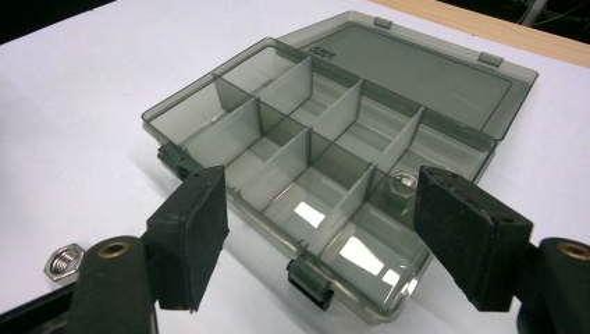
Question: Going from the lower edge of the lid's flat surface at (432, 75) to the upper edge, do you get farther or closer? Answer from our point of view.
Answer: Farther

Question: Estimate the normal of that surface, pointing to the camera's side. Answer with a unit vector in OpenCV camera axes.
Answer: (-0.03, -0.60, -0.80)

